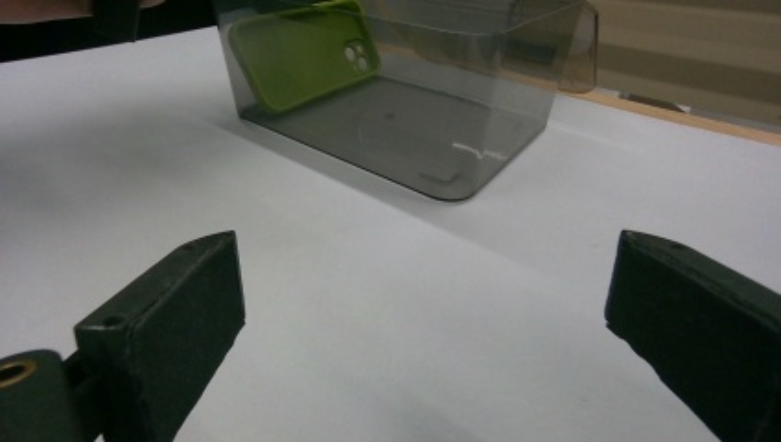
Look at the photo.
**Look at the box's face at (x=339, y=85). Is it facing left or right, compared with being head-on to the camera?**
left

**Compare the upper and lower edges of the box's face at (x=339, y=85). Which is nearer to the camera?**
upper

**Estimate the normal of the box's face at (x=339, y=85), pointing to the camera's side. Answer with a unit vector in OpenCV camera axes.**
(-0.60, 0.50, -0.63)

